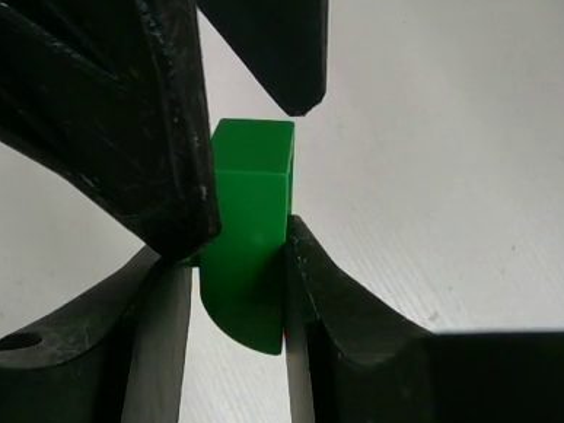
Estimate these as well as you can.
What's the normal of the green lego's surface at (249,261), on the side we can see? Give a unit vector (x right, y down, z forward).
[-0.07, 0.47, -0.88]
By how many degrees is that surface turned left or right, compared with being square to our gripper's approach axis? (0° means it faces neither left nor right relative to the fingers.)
7 degrees left
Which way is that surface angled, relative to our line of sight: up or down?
Down
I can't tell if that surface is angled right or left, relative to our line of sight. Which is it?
Left
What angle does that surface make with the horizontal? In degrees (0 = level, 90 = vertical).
40 degrees
